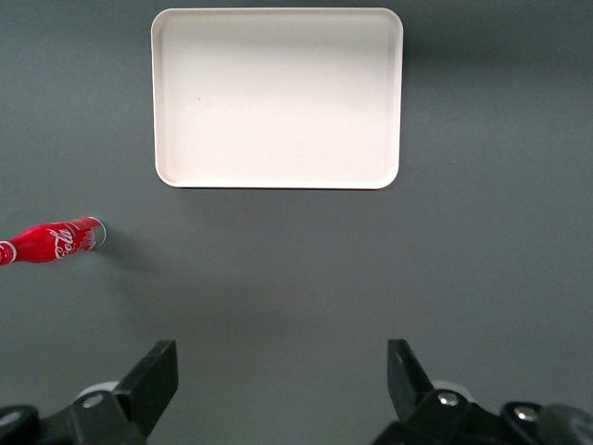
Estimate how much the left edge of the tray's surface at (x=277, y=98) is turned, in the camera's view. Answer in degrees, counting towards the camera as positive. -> -6
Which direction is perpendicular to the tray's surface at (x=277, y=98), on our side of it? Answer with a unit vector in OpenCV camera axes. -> (-0.05, 0.12, -0.99)
